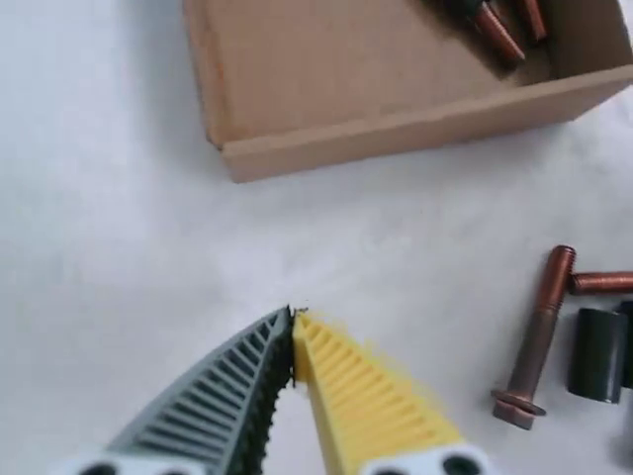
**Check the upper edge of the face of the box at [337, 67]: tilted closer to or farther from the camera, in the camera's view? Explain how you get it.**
Normal (right, down, forward): (0.06, -0.18, -0.98)
Result: farther from the camera

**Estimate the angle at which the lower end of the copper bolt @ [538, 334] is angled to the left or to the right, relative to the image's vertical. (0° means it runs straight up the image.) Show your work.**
Ends: lower [511, 423]; upper [566, 246]
Result: to the left by 17°

